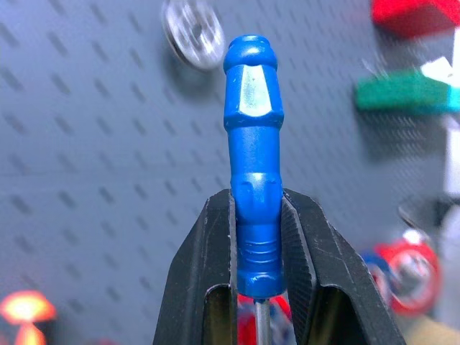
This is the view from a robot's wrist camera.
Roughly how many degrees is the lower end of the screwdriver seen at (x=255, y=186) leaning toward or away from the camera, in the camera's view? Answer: Toward by 1°.
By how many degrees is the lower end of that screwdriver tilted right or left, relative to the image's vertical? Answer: Right by 3°.
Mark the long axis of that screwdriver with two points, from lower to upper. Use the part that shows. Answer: (x=263, y=344) and (x=247, y=35)
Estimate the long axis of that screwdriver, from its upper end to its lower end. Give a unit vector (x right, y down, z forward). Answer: (0.05, 1.00, -0.06)
